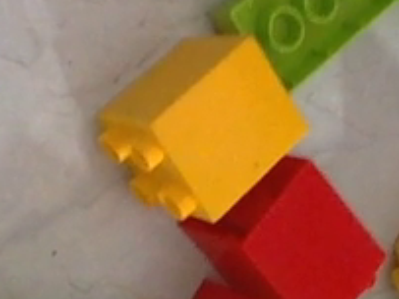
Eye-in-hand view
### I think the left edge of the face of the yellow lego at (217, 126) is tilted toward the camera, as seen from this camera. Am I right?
Yes.

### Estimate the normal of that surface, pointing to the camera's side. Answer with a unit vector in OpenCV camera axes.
[0.51, 0.08, -0.85]

